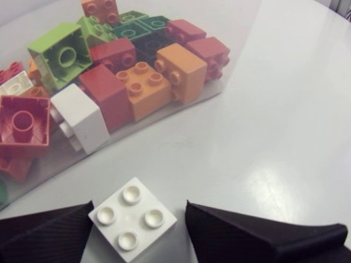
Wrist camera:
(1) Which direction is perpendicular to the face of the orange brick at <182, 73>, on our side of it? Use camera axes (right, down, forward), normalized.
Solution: (0.55, 0.72, -0.43)
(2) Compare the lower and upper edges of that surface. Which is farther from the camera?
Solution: Lower.
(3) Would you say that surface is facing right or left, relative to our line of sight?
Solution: Right.
